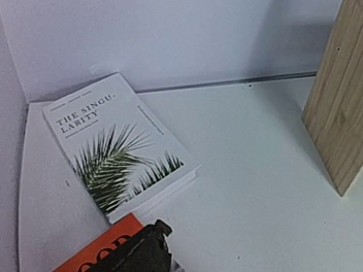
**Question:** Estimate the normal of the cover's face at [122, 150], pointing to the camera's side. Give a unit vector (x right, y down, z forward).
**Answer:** (-0.01, -0.62, -0.79)

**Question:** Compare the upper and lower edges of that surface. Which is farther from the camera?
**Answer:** Upper.

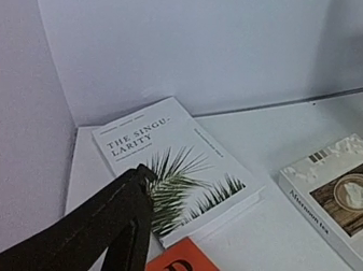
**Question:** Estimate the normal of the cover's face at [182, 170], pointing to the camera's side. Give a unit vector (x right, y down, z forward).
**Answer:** (-0.13, -0.69, -0.71)

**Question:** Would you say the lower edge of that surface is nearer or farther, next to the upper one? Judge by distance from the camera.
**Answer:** Nearer.

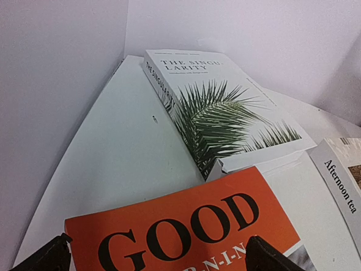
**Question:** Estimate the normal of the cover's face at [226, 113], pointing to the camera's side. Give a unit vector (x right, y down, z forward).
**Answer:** (0.19, -0.70, -0.68)

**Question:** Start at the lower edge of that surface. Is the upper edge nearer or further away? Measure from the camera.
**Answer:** Further away.

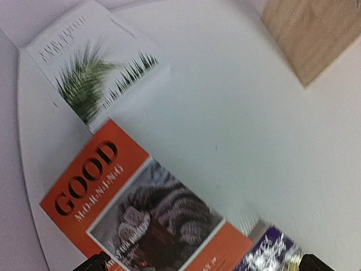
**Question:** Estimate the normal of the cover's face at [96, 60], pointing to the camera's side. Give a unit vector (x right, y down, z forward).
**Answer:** (0.00, -0.29, -0.96)

